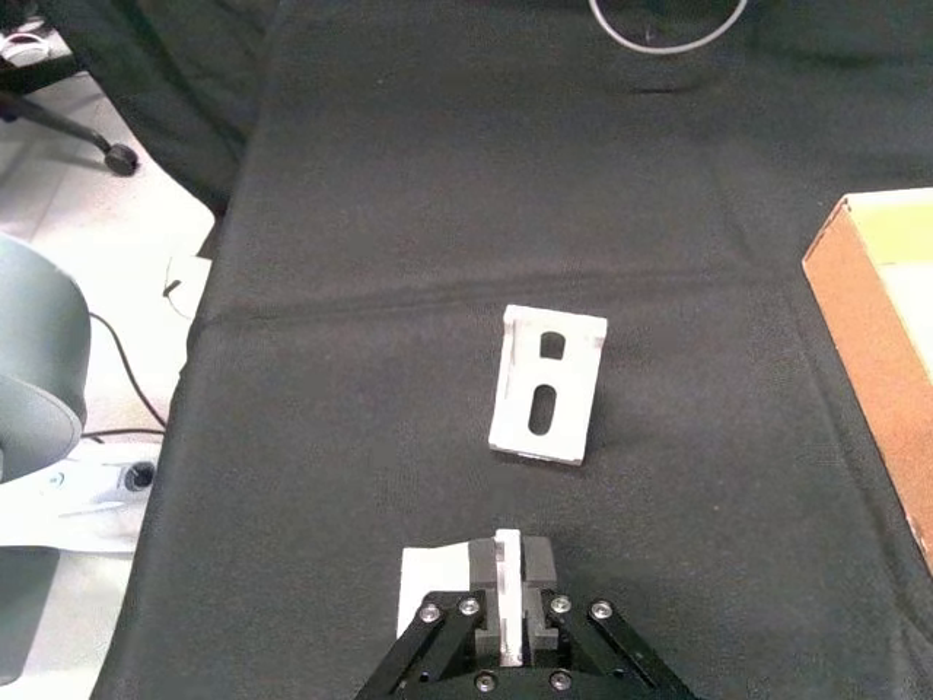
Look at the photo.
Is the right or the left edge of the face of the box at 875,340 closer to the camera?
The right edge

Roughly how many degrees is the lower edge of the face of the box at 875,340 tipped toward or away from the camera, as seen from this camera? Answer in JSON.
{"direction": "away", "degrees": 4}

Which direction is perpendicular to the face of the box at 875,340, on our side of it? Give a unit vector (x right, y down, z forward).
[-1.00, 0.05, 0.02]

